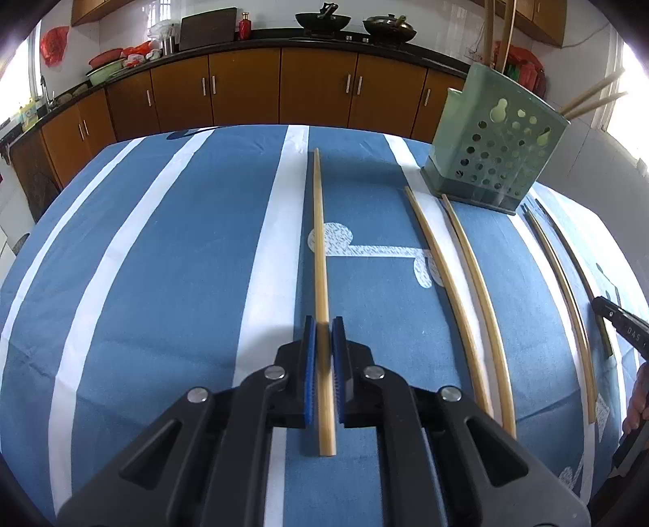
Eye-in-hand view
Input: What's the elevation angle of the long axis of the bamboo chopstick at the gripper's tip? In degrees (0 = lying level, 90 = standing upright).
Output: 1 degree
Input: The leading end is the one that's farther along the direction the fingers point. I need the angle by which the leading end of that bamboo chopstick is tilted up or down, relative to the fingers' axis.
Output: up by 35 degrees
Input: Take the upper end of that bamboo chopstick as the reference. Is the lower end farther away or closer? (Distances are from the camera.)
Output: closer
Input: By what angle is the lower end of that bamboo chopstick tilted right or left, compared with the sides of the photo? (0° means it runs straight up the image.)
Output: right by 2 degrees
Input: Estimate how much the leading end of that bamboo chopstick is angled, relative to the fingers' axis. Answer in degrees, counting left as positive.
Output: 2
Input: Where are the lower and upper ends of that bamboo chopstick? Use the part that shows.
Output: (328, 456) and (316, 148)
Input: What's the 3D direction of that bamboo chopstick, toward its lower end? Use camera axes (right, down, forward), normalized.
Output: (0.04, 0.77, -0.64)
